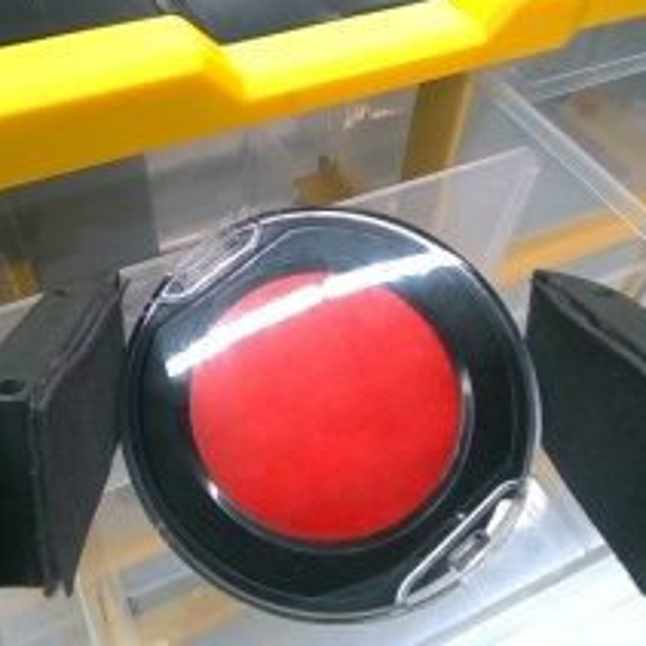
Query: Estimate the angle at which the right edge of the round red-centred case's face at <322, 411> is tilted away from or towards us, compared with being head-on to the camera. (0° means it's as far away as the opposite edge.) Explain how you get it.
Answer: Normal (right, down, forward): [0.11, -0.24, -0.96]
Result: away from us by 6 degrees
